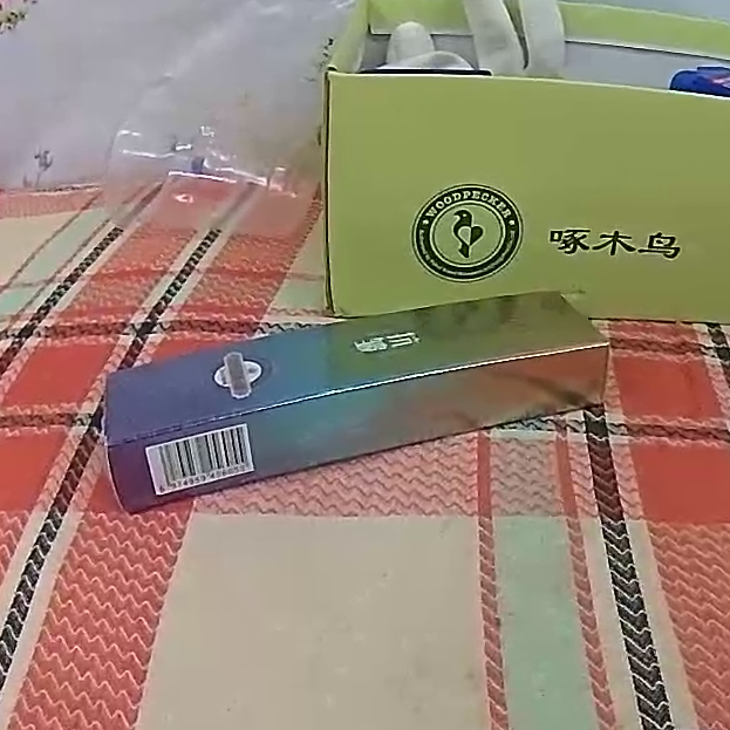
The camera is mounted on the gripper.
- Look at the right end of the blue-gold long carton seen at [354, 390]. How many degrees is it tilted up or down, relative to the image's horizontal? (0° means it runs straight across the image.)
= up by 11°
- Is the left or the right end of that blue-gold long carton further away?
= right
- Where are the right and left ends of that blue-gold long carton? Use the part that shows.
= [608, 350] and [104, 444]
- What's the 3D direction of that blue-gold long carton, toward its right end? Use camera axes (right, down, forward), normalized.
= [0.97, -0.15, 0.19]
